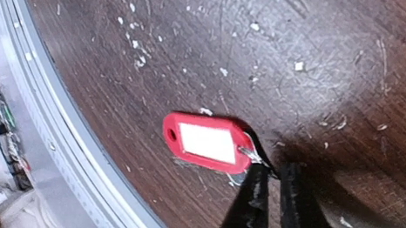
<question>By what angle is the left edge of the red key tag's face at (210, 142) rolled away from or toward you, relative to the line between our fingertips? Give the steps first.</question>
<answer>Normal (right, down, forward): (-0.68, 0.36, -0.64)
Line between the fingertips: (0.97, 0.02, -0.23)
Result: away by 30 degrees</answer>
